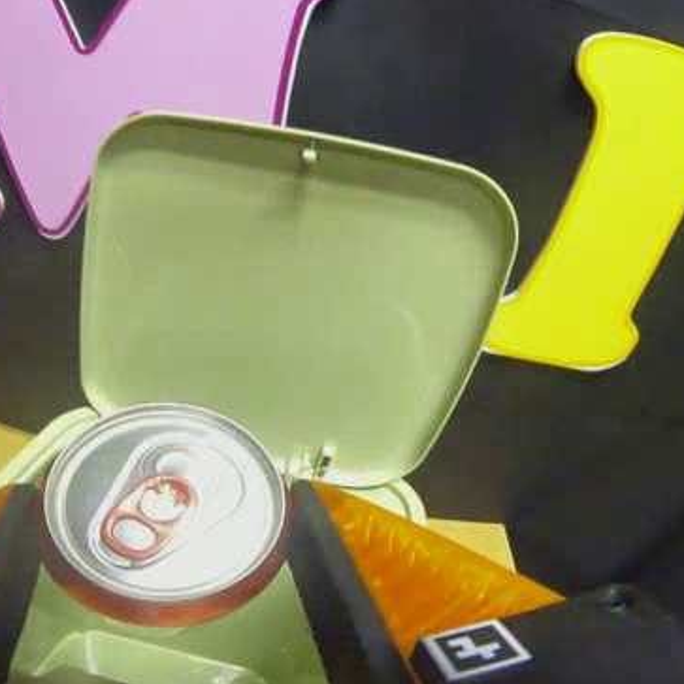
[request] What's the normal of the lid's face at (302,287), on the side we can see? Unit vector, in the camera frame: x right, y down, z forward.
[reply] (-0.10, 0.49, -0.86)
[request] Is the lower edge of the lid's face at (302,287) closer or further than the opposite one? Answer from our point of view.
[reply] further
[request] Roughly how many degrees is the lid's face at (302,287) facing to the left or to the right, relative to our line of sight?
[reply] left by 10°
